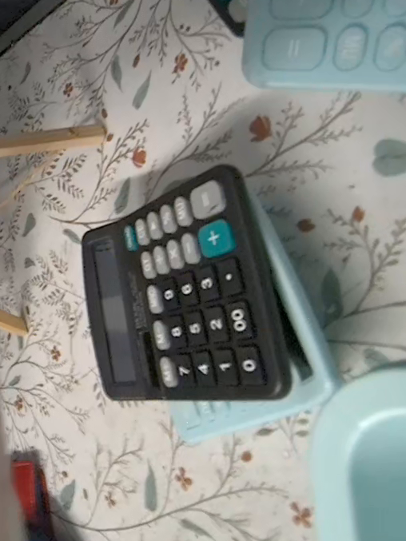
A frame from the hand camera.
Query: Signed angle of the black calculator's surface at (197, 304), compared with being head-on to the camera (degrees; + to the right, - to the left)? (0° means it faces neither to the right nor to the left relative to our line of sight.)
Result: -51
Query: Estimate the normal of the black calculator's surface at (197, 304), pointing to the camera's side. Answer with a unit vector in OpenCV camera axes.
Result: [-0.77, 0.02, -0.64]
